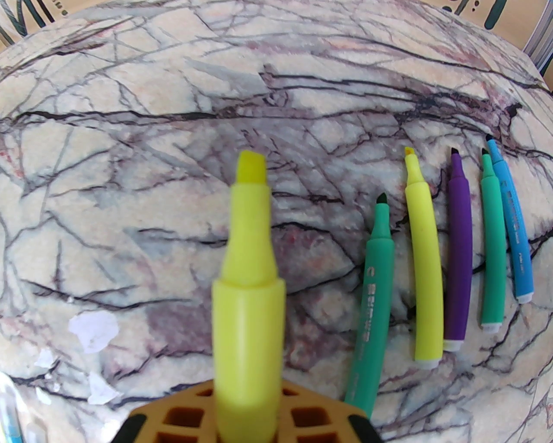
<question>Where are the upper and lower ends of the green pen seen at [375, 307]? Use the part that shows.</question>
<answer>[379, 193] and [355, 416]</answer>
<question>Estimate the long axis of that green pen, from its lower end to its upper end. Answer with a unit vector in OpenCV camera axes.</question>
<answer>x=0.12, y=-0.94, z=0.30</answer>
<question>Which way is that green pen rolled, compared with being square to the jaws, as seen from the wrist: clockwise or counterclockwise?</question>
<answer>CW.</answer>
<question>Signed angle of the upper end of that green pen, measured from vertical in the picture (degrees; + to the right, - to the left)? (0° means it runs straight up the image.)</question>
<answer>6</answer>
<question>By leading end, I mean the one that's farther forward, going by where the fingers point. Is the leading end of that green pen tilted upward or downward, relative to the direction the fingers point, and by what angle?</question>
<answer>Up by 46°.</answer>
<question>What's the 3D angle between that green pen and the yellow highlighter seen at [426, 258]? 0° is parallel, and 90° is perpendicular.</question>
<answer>7°.</answer>
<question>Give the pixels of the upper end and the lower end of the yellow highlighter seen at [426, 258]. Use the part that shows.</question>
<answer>[406, 147] and [428, 369]</answer>
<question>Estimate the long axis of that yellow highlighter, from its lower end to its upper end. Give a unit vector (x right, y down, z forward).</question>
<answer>x=-0.01, y=-0.95, z=0.32</answer>
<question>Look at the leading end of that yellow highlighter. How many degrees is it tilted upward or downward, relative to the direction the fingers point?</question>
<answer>Up by 45°.</answer>
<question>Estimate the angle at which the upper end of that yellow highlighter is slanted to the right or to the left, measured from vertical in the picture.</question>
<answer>Left by 6°.</answer>
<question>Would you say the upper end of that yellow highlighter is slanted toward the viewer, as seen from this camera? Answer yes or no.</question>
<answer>No.</answer>
